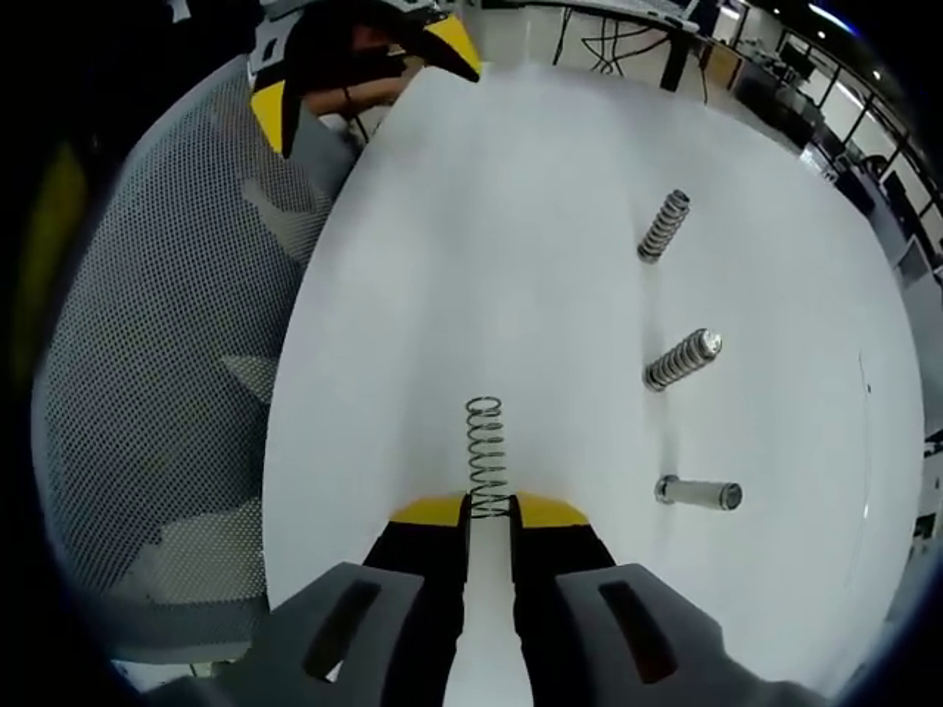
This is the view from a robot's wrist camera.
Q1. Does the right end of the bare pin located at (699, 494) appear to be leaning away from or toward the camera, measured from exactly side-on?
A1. Toward the camera.

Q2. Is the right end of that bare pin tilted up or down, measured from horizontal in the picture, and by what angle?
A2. 6 degrees down.

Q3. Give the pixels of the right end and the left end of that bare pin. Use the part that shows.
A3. (742, 497) and (654, 488)

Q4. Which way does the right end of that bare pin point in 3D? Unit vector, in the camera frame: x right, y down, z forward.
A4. (-0.09, -0.33, -0.94)

